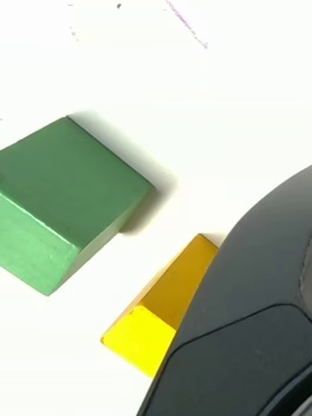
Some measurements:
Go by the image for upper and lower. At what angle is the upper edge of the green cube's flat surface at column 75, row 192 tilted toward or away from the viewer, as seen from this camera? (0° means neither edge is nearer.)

31° away from the viewer

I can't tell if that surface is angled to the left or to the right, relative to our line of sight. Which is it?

to the right

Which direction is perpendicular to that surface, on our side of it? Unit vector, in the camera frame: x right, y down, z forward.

(0.36, -0.48, -0.80)

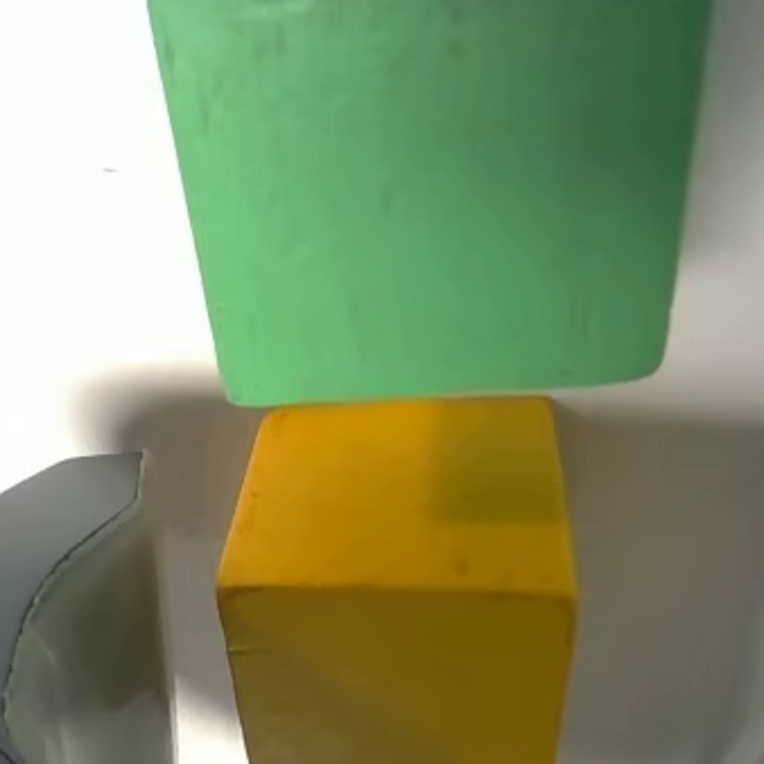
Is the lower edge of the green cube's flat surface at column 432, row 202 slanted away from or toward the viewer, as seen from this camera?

away from the viewer

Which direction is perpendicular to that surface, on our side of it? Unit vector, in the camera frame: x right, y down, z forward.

(-0.04, 0.49, -0.87)

